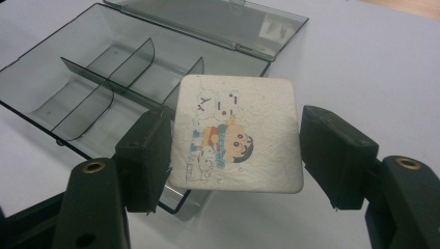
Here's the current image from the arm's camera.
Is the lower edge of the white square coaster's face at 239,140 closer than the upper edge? yes
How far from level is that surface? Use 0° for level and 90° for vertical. 11 deg
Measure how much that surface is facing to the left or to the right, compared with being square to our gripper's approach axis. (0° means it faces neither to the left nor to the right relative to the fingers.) 2 deg right
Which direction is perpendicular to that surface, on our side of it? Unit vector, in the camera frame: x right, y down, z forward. x=0.03, y=-0.36, z=-0.93
